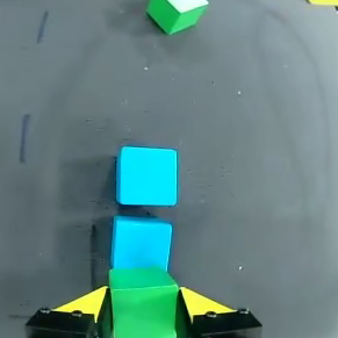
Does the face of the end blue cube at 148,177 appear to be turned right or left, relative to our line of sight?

Right

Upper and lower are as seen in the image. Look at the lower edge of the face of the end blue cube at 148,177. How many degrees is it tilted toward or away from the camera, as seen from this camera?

4° toward the camera

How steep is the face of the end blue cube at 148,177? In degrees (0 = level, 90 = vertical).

1°

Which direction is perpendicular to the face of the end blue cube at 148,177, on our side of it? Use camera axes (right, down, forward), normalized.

[0.29, -0.10, -0.95]

